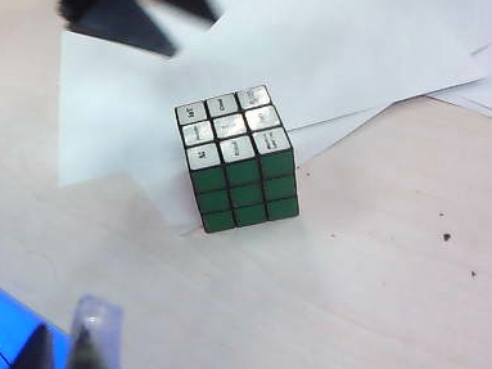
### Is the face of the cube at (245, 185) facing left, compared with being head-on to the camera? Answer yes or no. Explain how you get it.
Normal (right, down, forward): x=0.18, y=0.72, z=-0.67
Result: No

